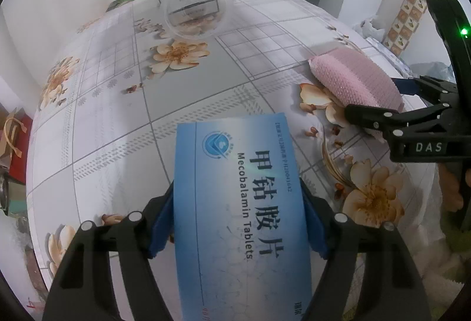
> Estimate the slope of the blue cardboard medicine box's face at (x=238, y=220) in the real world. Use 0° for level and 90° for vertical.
3°
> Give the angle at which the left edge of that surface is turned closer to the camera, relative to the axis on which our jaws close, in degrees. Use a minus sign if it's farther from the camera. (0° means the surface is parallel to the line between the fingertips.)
-3
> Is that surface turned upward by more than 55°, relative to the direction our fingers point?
nope
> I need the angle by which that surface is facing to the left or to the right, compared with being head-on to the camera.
1° to the left
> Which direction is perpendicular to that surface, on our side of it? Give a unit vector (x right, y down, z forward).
[-0.04, -0.38, -0.93]
